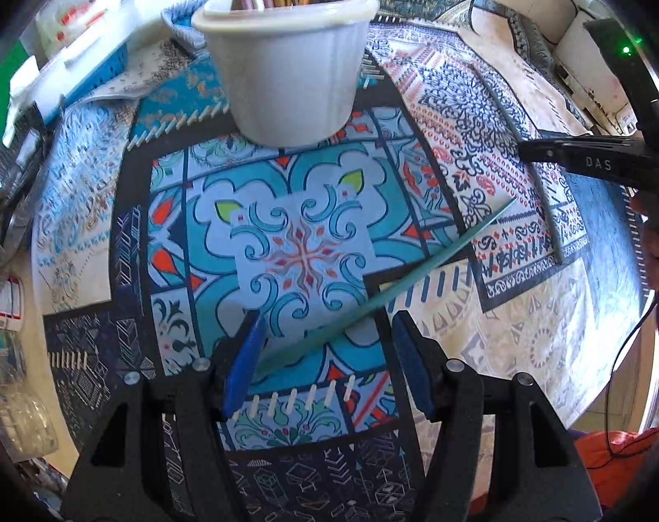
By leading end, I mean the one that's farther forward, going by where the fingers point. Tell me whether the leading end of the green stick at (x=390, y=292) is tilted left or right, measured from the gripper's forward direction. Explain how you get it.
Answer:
Ends: right (x=515, y=198); left (x=255, y=372)
Axis, left to right (right, down, forward): [0.85, -0.50, 0.15]
Fingers: [-0.01, -0.30, 0.95]
Result: Right.
